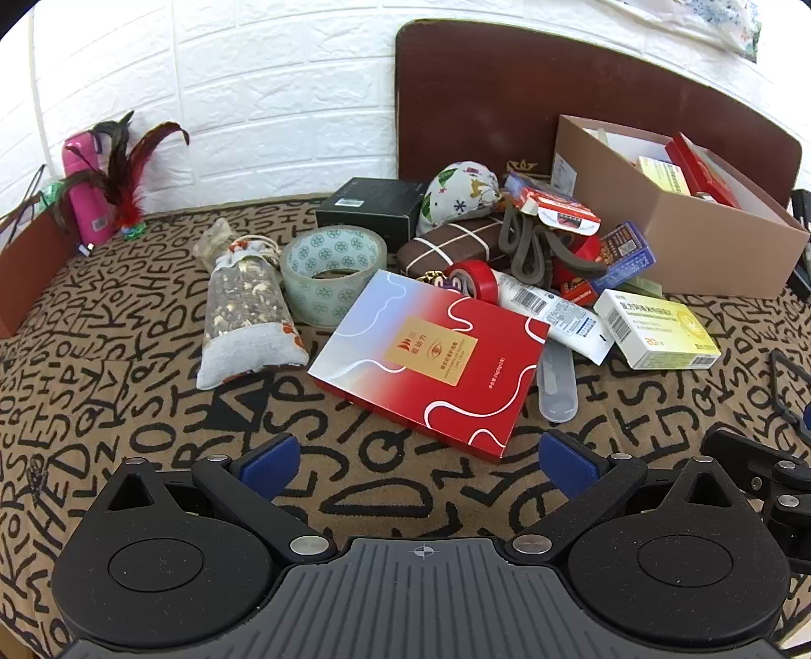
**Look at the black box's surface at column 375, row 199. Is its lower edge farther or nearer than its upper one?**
nearer

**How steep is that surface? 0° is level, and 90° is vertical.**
1°

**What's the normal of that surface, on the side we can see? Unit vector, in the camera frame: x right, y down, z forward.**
(-0.02, -0.73, -0.68)

